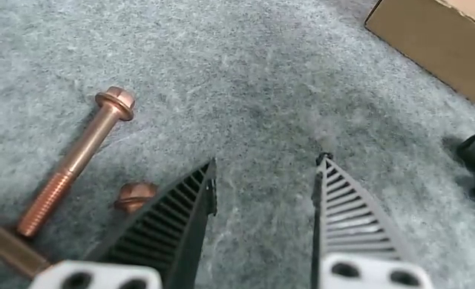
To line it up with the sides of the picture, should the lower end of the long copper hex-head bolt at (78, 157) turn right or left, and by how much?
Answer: turn it right by 35 degrees
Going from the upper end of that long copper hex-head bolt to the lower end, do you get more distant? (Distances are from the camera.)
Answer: no
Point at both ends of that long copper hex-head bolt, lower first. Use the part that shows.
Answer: (24, 235) and (125, 90)
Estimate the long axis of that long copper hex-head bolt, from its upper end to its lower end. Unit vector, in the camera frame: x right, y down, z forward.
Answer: [-0.38, 0.83, -0.40]
